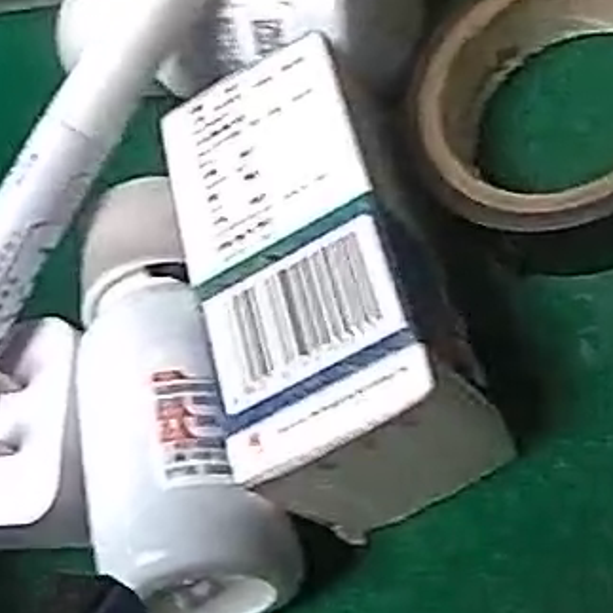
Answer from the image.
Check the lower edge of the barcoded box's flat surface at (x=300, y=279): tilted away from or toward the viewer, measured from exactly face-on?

toward the viewer

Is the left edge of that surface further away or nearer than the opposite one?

further away

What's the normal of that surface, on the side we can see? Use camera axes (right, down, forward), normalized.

x=-0.50, y=-0.38, z=-0.78

